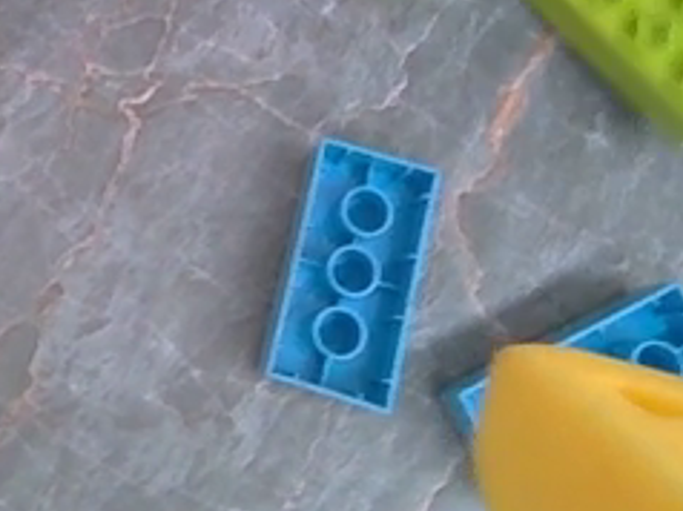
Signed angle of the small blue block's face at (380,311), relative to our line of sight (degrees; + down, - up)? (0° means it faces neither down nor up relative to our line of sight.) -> -6
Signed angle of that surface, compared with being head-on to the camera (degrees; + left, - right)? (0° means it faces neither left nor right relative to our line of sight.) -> -3
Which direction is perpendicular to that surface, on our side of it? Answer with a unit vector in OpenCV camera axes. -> [0.02, -0.15, -0.99]
